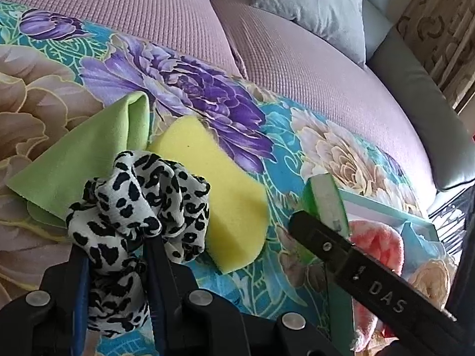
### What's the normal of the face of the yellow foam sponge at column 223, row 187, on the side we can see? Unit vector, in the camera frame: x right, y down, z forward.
x=0.76, y=-0.41, z=-0.50

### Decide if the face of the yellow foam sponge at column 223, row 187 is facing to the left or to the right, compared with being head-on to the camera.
right

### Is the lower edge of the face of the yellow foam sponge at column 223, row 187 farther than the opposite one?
no

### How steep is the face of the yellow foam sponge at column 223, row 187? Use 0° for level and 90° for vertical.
16°

